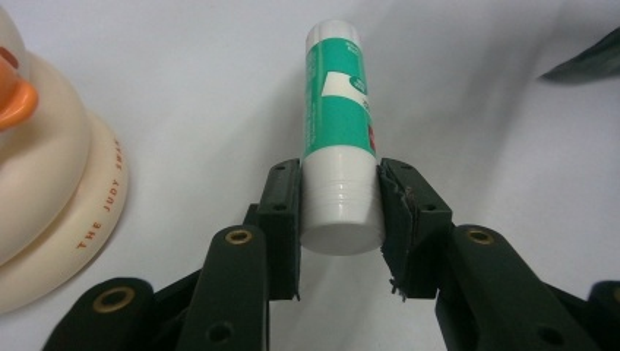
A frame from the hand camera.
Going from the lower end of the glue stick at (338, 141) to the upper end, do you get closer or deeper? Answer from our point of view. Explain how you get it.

Ends: upper (335, 20); lower (340, 255)
Axis, lower to upper (right, down, forward): x=0.03, y=-0.85, z=0.53
Result: Deeper.

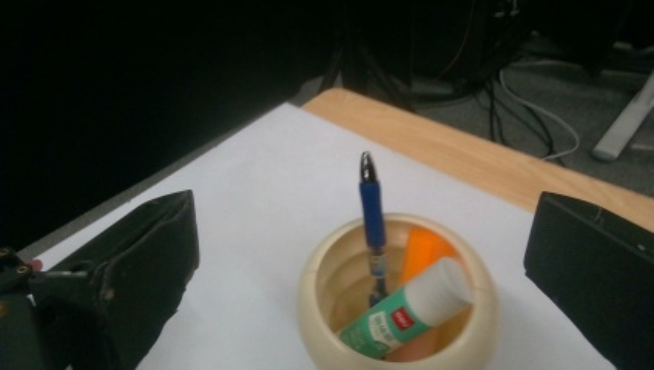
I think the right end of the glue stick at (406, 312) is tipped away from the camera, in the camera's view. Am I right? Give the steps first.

Ends: right (467, 276); left (346, 349)
Axis, left to right (right, down, forward): x=0.65, y=-0.62, z=-0.43
Result: No.

